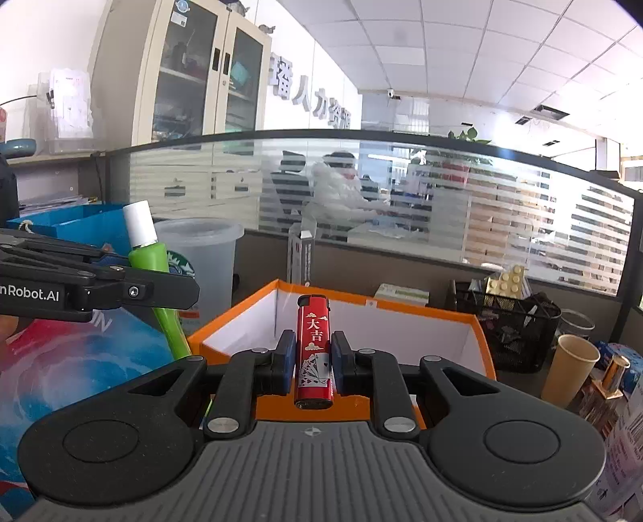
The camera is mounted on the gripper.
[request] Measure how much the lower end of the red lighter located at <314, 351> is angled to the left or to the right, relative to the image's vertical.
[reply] 0°
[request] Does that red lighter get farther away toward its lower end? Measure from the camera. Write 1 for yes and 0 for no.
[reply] 0
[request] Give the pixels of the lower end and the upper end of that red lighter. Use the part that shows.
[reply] <315, 409> and <314, 294>
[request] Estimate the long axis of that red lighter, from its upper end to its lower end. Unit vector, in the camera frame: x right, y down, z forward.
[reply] x=0.02, y=0.63, z=-0.78
